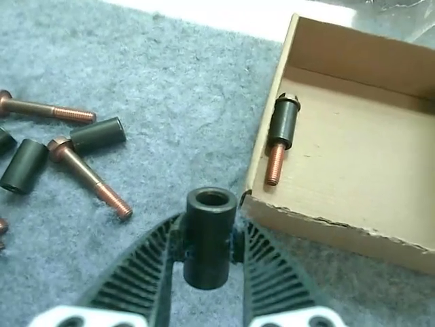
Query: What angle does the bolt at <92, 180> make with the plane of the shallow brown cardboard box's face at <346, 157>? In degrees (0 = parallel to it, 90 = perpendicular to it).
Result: 5 degrees
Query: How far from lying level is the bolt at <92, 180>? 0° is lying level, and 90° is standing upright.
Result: 5 degrees
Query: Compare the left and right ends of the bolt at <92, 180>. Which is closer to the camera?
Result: Right
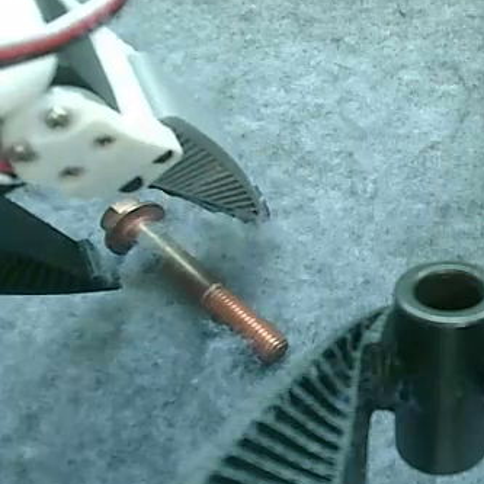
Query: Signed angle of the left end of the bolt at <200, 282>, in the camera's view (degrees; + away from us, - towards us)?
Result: 29
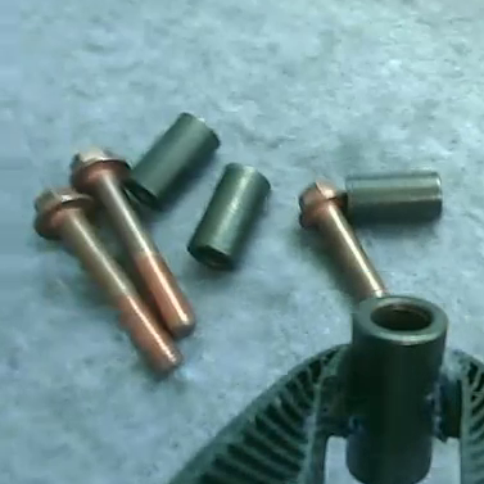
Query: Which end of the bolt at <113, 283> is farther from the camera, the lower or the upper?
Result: Upper
